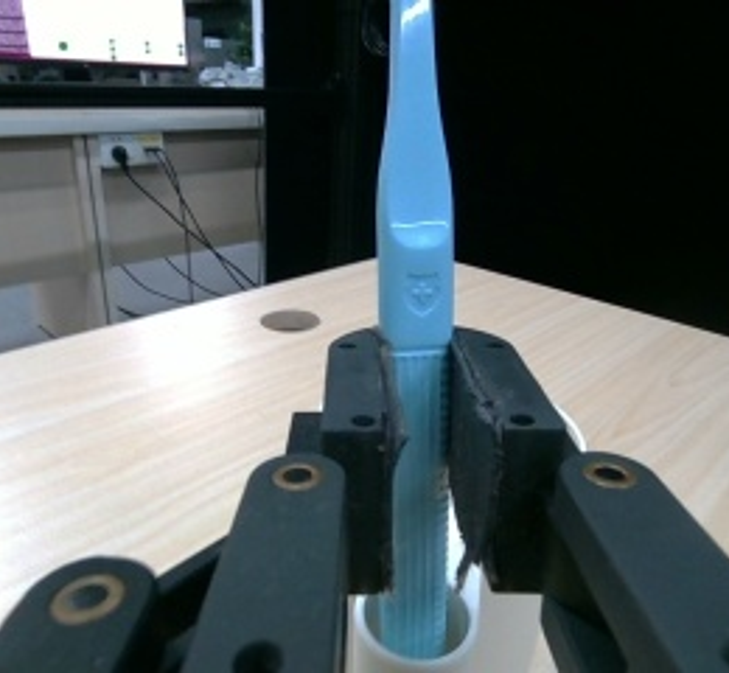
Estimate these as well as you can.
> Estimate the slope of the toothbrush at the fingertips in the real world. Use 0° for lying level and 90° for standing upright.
72°
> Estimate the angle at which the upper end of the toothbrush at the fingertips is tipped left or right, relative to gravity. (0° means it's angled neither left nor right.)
left by 7°
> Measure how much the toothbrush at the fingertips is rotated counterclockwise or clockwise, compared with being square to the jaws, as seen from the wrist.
counterclockwise by 2°
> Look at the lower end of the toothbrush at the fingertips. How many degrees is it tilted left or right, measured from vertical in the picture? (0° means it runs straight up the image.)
right by 1°
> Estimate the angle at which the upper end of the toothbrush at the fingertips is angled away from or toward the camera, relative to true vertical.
away from the camera by 17°
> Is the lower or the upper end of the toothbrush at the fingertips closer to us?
the upper end
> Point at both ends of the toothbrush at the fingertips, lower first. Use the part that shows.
(423, 658) and (413, 0)
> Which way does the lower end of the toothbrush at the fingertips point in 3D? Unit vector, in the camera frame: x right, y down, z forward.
[0.03, 0.99, 0.12]
